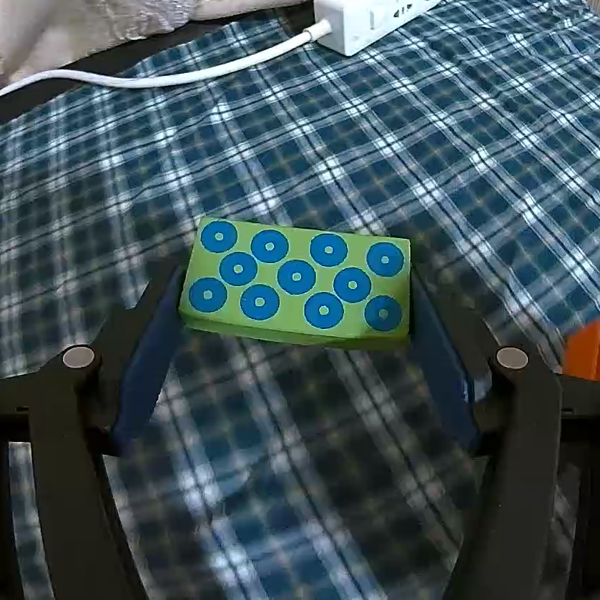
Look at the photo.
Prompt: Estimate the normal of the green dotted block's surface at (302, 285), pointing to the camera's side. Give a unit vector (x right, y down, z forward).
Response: [0.05, -0.32, -0.95]

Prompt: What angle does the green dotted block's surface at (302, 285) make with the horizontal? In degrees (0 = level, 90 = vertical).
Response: 11°

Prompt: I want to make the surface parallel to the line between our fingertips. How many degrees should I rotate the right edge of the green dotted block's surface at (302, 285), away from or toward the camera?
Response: Turn it toward the camera by 1°

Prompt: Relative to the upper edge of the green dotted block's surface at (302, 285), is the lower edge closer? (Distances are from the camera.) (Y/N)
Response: Y

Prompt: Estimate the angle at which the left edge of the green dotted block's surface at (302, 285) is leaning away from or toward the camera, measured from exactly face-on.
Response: Toward the camera by 3°

